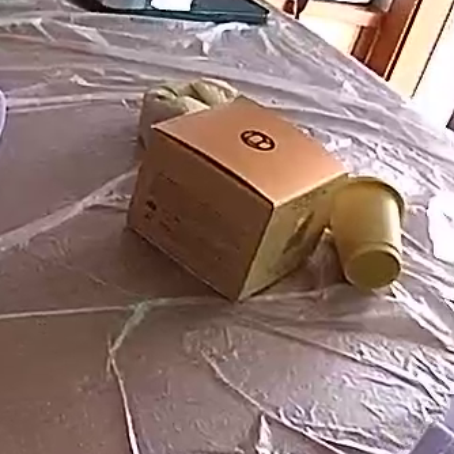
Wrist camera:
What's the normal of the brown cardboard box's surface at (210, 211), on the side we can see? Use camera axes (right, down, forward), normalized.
(-0.57, 0.28, -0.78)
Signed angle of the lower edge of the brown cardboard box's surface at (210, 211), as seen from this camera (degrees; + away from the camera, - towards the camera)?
19
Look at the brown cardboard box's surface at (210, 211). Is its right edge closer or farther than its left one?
closer
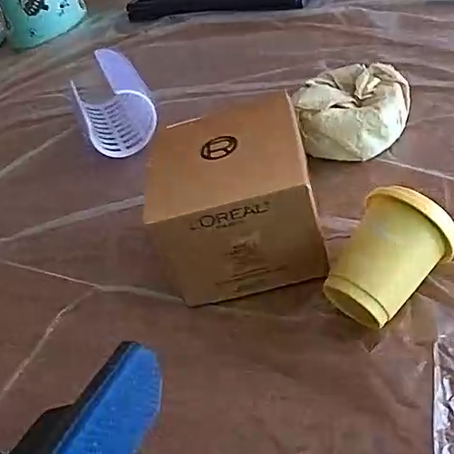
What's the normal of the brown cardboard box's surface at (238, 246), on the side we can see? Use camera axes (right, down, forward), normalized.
(0.03, 0.66, -0.75)
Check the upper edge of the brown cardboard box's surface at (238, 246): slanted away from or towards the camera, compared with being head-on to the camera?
towards the camera
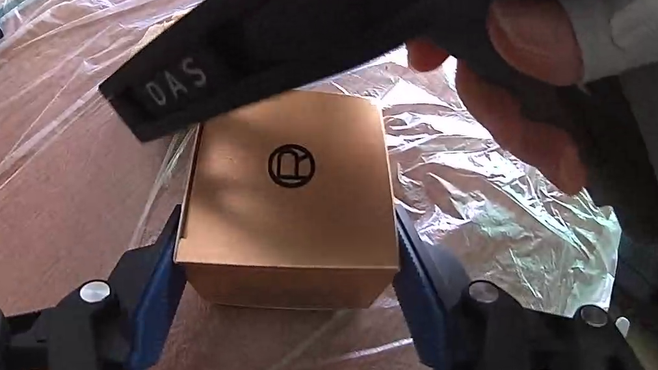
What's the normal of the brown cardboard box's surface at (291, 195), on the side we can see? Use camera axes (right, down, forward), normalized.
(0.14, -0.47, -0.87)
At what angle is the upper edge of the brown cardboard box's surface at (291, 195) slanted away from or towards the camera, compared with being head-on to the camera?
away from the camera by 27 degrees
